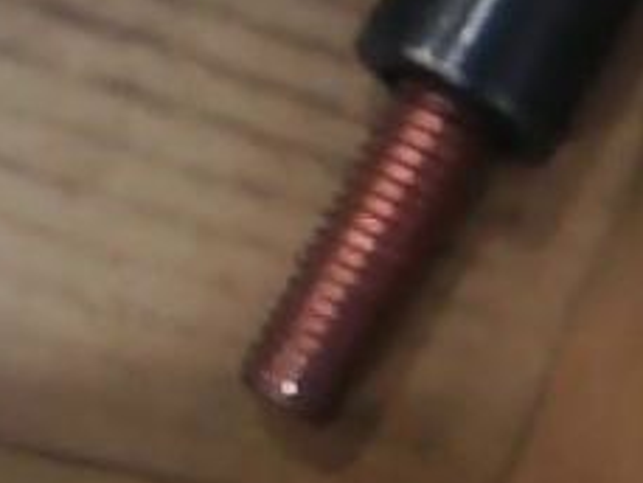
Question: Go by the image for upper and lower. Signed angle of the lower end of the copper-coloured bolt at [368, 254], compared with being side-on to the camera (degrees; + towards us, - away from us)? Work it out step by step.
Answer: Ends: lower [274, 405]; upper [464, 99]
Axis, upper to lower (right, down, forward): x=-0.53, y=0.85, z=-0.01
Result: 1

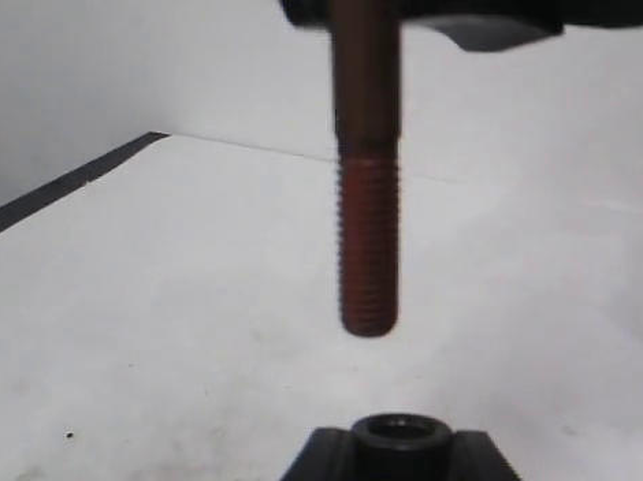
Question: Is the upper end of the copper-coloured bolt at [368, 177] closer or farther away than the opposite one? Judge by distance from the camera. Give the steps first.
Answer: Ends: upper [367, 0]; lower [368, 336]
Axis, lower to upper (right, down, forward): x=-0.02, y=-0.97, z=-0.23
Result: Closer

